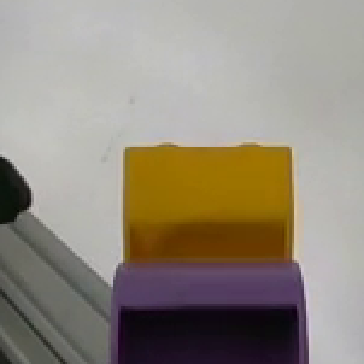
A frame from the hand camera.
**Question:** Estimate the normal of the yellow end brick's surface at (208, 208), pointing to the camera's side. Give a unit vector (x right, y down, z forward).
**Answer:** (0.01, -0.19, -0.98)

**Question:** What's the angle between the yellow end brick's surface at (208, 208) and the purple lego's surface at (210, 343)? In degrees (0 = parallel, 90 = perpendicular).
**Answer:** 7 deg

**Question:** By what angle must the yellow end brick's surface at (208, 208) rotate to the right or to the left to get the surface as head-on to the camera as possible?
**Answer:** turn it 2 deg left

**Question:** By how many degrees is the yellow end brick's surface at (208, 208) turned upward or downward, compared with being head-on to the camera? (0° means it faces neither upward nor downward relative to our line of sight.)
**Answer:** 9 deg up

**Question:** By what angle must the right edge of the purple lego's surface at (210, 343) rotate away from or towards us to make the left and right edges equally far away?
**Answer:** turn it 1 deg towards us

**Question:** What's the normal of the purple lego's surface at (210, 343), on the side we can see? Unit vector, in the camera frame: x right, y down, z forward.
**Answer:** (-0.01, -0.30, -0.95)

